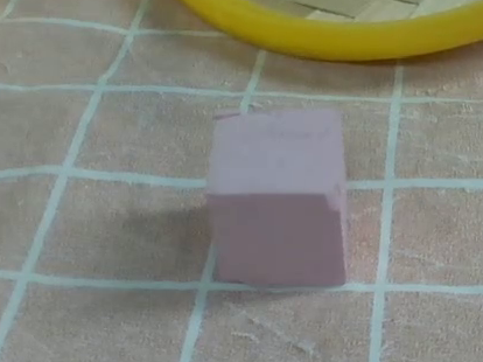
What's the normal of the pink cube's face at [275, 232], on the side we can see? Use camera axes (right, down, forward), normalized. x=-0.14, y=0.65, z=-0.74
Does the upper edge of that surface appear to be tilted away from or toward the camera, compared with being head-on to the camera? toward the camera
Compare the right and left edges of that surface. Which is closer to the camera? the right edge
